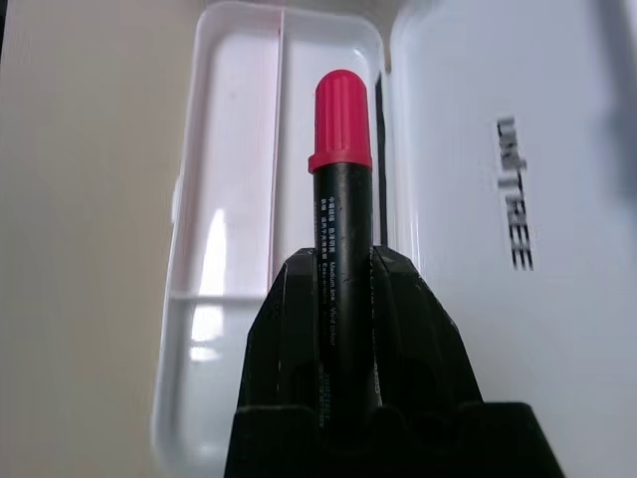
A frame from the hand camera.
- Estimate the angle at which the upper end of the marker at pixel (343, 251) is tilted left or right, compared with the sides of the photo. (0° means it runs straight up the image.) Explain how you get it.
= Ends: upper (339, 70); lower (347, 439)
Result: 1° left
